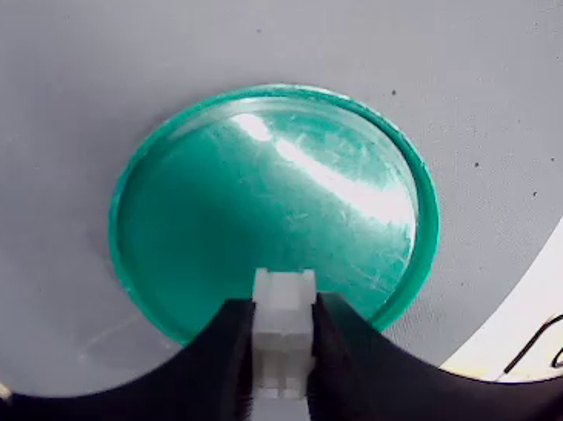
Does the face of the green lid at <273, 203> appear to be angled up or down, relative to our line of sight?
Down
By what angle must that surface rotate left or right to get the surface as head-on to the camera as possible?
Turn it left by 4 deg
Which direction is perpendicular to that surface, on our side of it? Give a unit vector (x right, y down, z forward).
(0.08, 0.30, -0.95)
